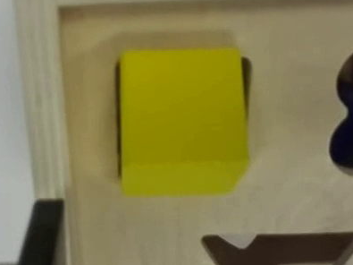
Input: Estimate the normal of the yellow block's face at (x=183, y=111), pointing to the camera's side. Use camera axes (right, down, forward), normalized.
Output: x=0.03, y=-0.16, z=-0.99
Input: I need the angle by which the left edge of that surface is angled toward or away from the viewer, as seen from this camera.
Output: 2° toward
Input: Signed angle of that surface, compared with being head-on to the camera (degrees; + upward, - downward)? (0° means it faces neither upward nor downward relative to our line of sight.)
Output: 11
